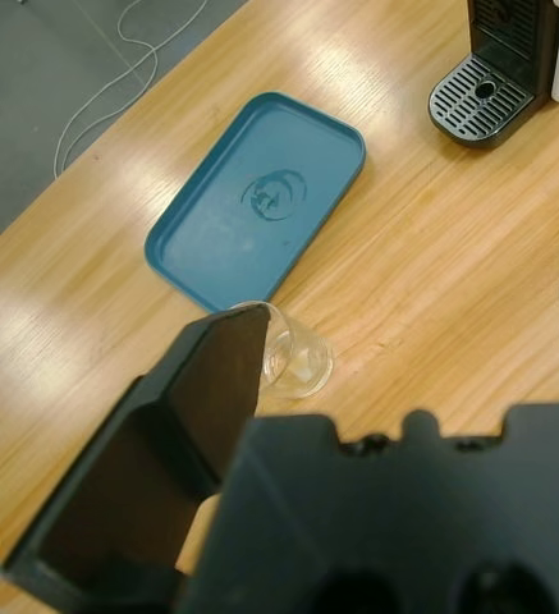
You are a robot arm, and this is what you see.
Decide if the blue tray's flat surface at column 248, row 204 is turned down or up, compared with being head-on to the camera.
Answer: up
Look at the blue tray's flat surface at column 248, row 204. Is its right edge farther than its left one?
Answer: no
